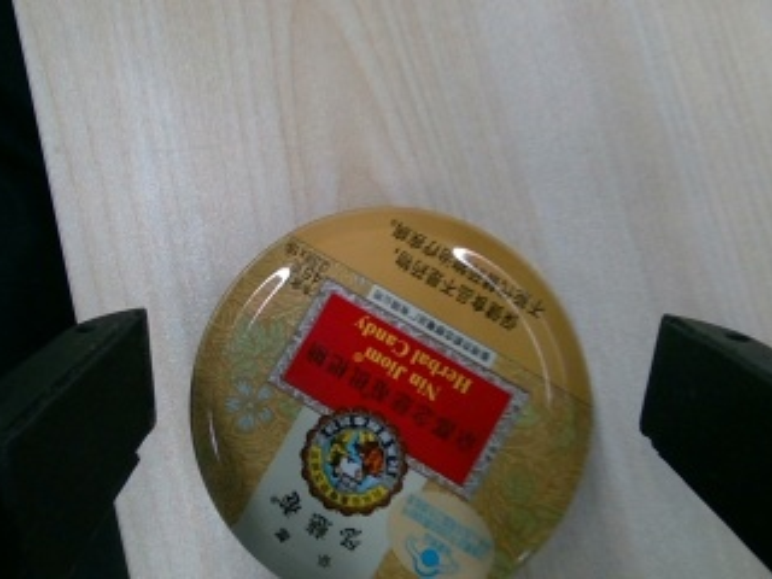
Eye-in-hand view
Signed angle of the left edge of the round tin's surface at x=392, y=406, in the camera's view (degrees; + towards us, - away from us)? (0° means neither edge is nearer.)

3

